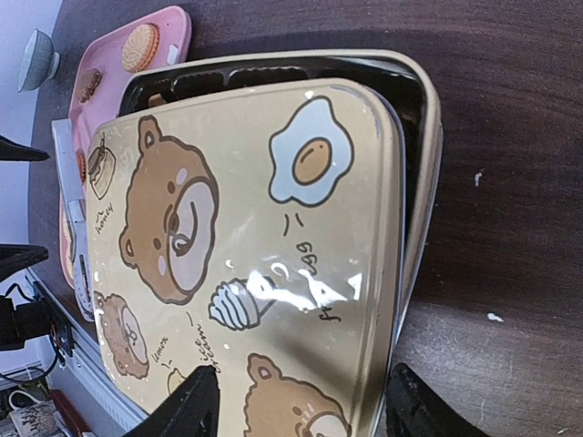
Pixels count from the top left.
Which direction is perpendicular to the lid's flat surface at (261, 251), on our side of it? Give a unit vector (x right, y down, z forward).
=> x=-0.48, y=0.07, z=-0.87
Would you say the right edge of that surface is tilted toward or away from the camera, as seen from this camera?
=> toward the camera
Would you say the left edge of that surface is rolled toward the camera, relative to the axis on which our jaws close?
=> no
